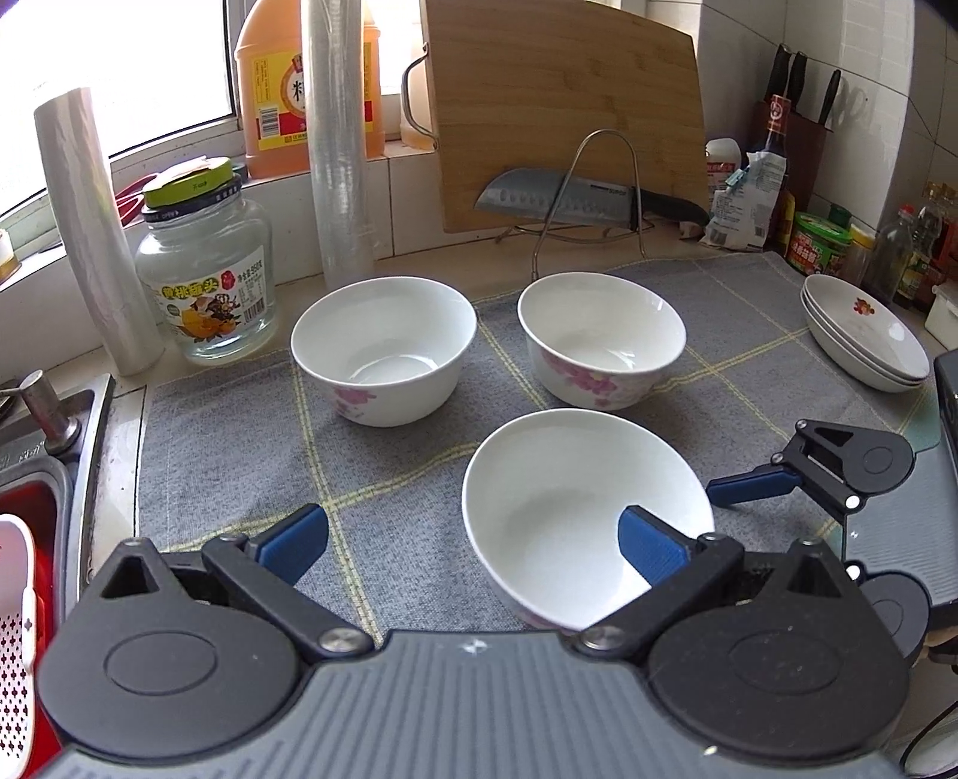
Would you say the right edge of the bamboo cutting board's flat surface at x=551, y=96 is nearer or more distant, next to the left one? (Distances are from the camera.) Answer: more distant
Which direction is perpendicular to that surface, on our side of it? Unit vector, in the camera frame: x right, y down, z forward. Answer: (0.43, 0.33, -0.84)
